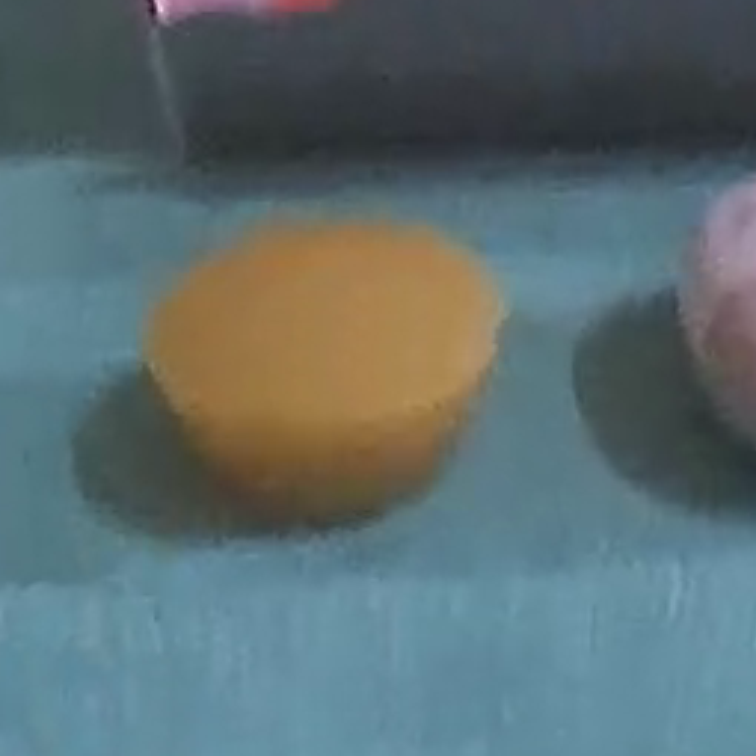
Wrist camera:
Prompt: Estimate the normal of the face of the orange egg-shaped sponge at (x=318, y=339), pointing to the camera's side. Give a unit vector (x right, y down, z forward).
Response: (-0.07, -0.77, -0.63)

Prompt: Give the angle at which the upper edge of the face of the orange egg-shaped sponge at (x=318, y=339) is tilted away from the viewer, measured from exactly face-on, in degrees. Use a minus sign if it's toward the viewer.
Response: 52

